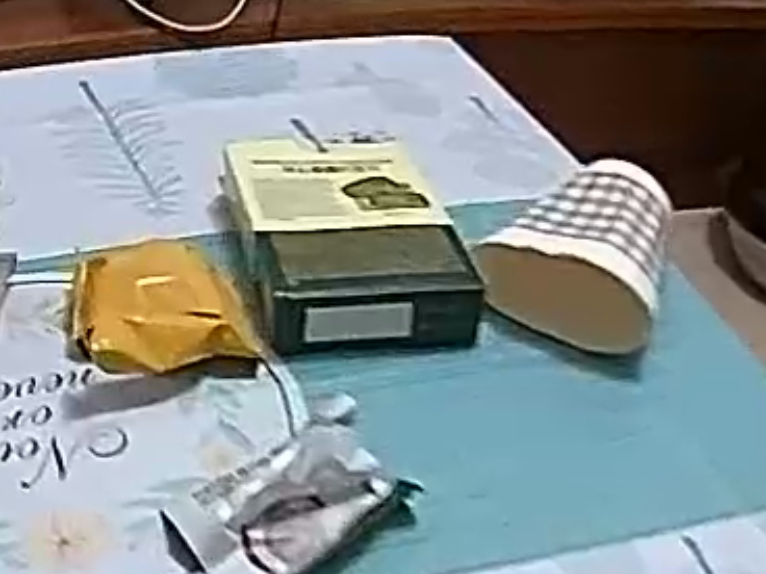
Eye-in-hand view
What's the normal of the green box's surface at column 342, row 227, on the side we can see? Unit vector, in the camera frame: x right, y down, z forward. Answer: (0.12, -0.81, -0.57)
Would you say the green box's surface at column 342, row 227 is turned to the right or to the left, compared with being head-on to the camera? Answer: To the right.
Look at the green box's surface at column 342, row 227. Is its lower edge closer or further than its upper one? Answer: Closer.
